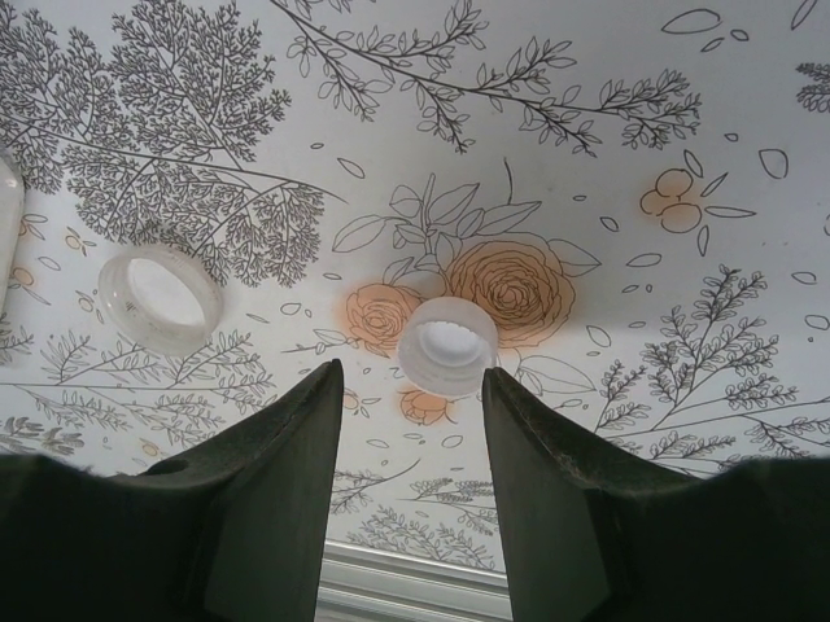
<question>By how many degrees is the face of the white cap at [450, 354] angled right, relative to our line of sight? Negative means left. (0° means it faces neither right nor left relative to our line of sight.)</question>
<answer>-2</answer>
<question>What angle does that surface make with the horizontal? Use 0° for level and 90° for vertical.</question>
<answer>22°.</answer>
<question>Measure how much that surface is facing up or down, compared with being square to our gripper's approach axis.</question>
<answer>37° up.</answer>
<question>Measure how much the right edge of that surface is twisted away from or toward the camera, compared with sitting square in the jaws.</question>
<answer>6° toward.</answer>
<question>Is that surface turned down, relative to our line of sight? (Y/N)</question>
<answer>Y</answer>
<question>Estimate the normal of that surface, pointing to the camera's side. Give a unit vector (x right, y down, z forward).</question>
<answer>x=-0.10, y=0.22, z=-0.97</answer>
